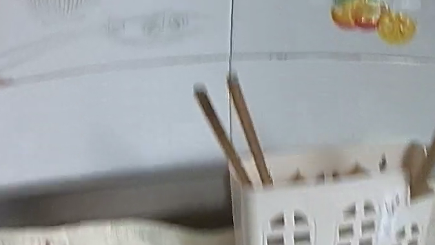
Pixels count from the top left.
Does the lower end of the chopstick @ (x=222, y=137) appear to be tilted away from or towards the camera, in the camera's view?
Away from the camera.
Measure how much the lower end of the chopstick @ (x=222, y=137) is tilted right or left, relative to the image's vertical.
27 deg right.
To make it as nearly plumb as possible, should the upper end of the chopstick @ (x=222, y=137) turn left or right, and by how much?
Turn it 21 deg right.
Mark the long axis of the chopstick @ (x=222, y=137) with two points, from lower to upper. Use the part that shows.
(x=249, y=187) and (x=196, y=86)
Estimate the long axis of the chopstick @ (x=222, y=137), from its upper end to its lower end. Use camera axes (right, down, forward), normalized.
(0.38, 0.73, 0.57)
